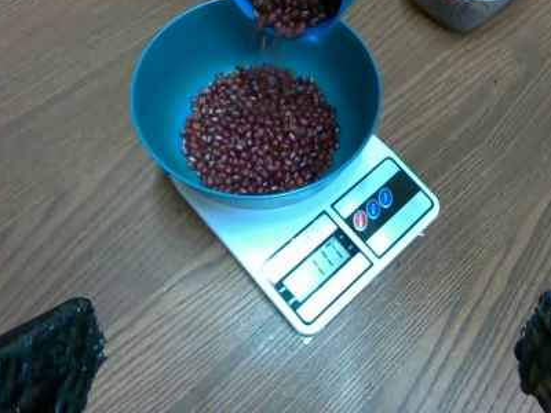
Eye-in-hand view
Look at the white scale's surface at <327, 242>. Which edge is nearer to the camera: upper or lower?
the lower edge
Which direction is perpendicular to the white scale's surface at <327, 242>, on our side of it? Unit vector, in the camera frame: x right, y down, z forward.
[0.02, -0.30, -0.96]
